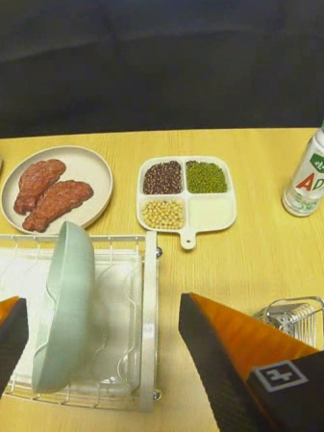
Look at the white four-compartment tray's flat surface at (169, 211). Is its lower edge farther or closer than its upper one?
Closer
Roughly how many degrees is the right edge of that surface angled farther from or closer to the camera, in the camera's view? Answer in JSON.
{"direction": "closer", "degrees": 1}
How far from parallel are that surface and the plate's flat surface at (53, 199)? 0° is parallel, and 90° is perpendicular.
1°
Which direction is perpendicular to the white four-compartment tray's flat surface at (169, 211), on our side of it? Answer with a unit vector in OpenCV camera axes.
[-0.03, -0.53, -0.85]
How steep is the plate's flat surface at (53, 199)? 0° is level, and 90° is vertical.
1°
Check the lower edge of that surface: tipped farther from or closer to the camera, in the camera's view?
Closer
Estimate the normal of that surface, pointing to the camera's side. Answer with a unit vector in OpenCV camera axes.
[-0.02, -0.54, -0.84]
